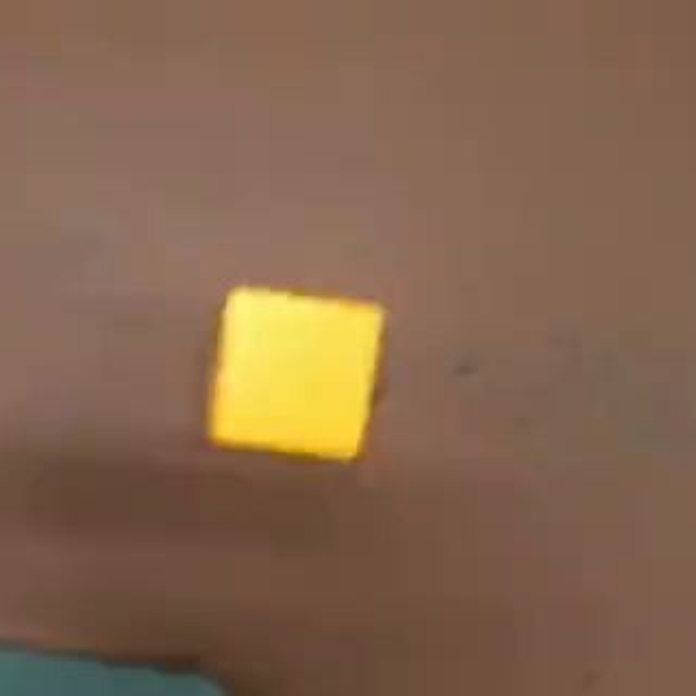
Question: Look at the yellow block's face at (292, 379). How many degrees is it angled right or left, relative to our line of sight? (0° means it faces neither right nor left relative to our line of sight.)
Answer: right by 6°

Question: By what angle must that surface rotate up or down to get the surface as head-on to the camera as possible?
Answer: 0°

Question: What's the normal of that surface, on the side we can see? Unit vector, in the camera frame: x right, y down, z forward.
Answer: x=0.17, y=-0.04, z=-0.98

